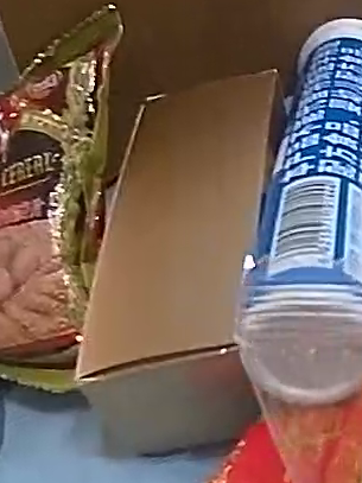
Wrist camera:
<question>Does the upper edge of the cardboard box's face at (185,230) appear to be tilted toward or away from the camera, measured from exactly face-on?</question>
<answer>away from the camera</answer>
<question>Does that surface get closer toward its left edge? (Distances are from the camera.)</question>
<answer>no</answer>
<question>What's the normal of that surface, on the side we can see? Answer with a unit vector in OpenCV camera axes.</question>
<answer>x=-0.36, y=-0.67, z=-0.65</answer>
